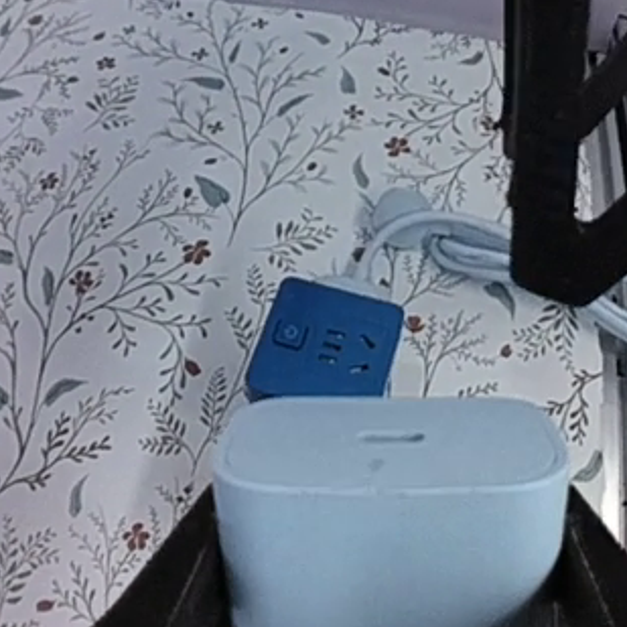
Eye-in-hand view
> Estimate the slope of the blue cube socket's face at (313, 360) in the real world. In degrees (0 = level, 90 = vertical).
1 degree
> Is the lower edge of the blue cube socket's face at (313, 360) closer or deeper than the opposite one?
closer
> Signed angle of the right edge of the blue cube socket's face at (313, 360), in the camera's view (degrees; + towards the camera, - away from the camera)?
1
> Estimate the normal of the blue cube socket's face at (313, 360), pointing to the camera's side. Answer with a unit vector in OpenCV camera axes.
x=-0.01, y=-0.48, z=-0.88
